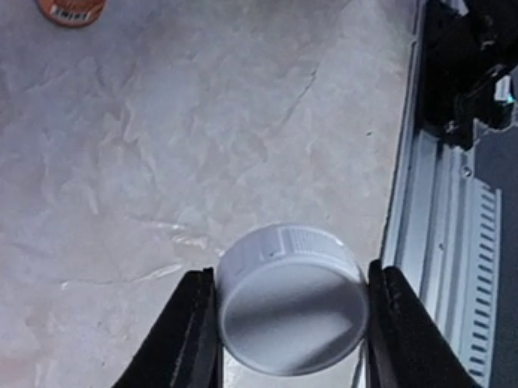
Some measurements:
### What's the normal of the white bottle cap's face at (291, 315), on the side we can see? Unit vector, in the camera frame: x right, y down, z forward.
(0.00, 0.39, -0.92)

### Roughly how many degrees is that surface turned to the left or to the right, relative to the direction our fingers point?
3° right

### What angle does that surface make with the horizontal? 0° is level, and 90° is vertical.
50°

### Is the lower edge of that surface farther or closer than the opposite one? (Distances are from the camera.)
farther

